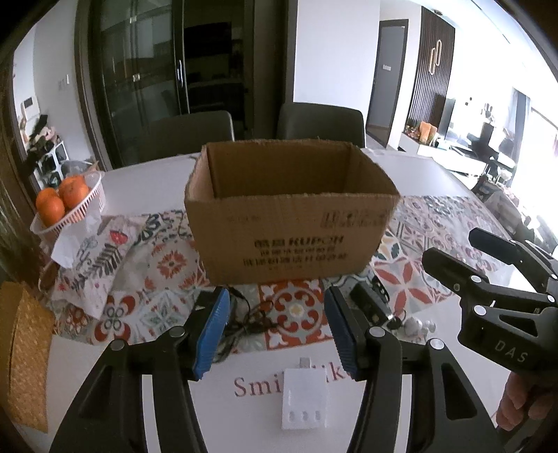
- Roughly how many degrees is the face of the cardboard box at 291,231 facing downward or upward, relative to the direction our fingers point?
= down by 32°
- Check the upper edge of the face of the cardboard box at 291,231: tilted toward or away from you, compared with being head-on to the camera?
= toward
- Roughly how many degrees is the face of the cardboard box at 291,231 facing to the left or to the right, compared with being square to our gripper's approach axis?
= right by 6°
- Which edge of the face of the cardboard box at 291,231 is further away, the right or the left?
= right
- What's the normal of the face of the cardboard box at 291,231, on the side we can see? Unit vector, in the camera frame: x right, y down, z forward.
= [0.10, 0.70, -0.71]
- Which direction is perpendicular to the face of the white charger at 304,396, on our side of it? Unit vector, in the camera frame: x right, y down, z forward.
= [0.05, -0.71, -0.71]
